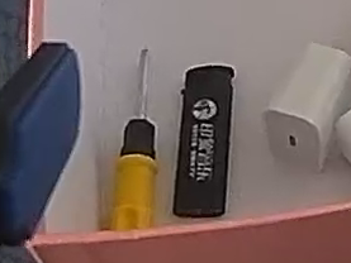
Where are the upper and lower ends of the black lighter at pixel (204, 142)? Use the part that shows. (210, 64) and (198, 219)
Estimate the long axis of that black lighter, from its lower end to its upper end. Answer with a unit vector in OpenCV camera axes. (0.08, -0.84, 0.53)
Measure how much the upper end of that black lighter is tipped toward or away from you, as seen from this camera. 32° away
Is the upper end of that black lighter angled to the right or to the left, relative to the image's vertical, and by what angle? 4° right
